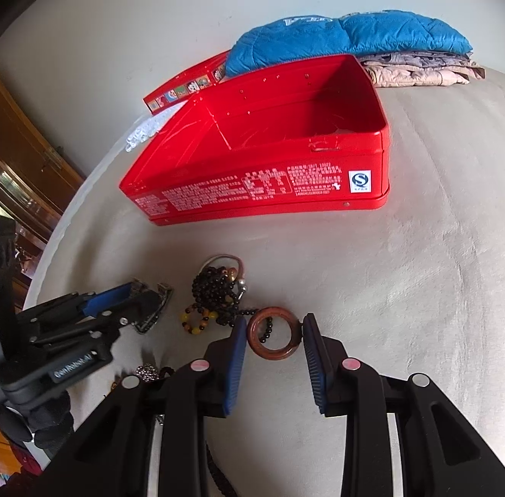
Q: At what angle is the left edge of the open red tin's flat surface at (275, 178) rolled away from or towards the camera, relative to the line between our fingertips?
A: Away by 10 degrees
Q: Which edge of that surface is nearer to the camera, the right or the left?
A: Right
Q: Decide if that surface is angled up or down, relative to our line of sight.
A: Down
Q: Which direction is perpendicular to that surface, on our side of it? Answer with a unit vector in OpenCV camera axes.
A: x=-0.21, y=0.85, z=-0.48
